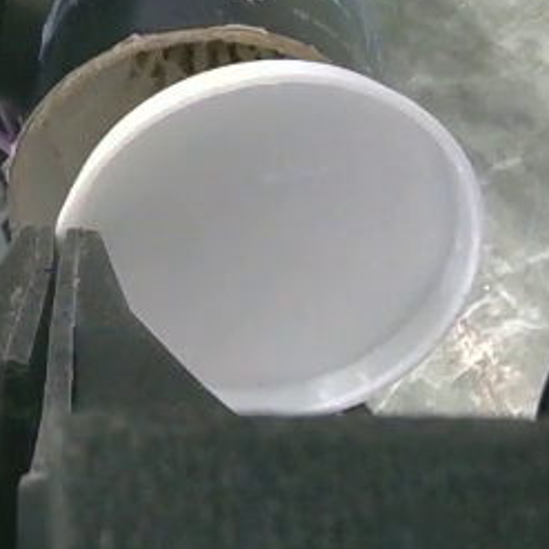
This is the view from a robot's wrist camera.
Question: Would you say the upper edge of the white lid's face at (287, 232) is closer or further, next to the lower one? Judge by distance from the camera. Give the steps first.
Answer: Normal (right, down, forward): (0.15, 0.53, -0.84)
Result: closer

